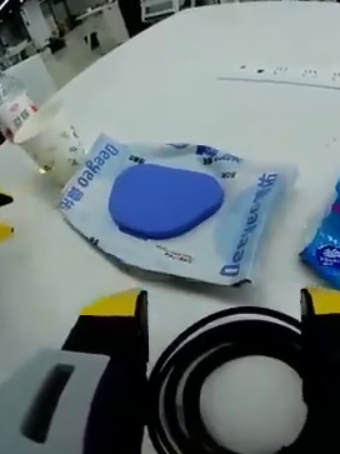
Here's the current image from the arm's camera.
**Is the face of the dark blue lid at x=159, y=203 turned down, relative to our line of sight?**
no

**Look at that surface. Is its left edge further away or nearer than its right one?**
further away

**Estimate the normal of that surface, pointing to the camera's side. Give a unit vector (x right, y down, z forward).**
[-0.33, -0.56, -0.76]

